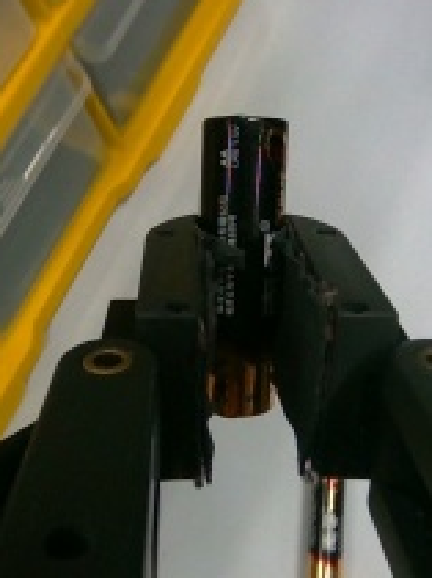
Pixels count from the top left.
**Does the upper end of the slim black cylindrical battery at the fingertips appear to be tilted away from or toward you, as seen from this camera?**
Toward

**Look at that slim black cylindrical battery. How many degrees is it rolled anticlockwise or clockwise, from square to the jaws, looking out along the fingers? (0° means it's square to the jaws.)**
2 degrees anticlockwise

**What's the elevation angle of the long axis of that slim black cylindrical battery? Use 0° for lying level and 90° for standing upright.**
36 degrees

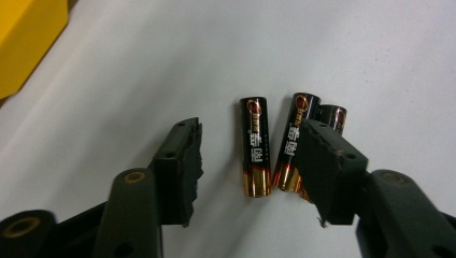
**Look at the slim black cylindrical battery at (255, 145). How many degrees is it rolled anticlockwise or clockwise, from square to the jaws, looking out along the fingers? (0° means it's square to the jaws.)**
4 degrees anticlockwise

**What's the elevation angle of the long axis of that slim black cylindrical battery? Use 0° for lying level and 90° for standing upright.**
2 degrees

